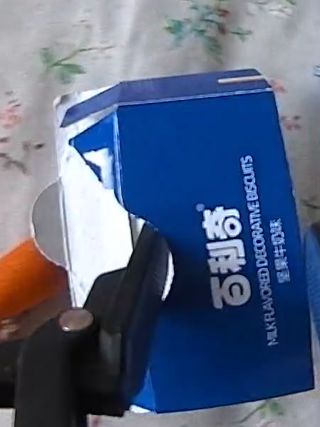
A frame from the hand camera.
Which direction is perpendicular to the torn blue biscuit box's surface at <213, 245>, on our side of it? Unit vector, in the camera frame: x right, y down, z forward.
x=-0.05, y=0.01, z=-1.00

